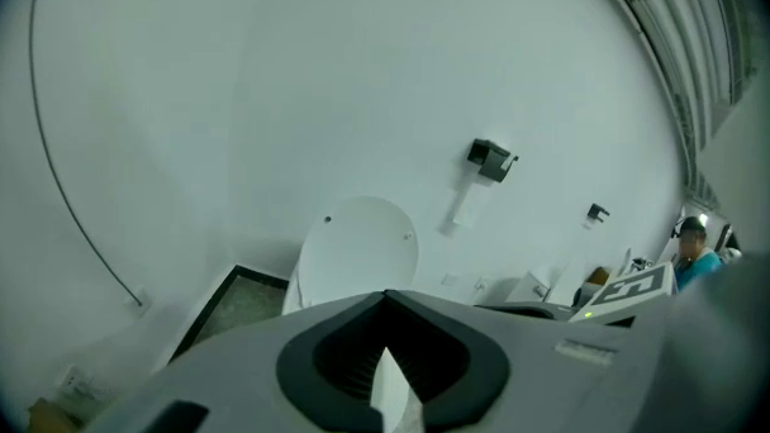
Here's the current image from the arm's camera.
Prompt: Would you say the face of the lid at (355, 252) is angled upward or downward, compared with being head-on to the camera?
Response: down

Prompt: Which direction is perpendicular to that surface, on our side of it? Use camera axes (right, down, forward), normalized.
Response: x=0.21, y=0.27, z=-0.94

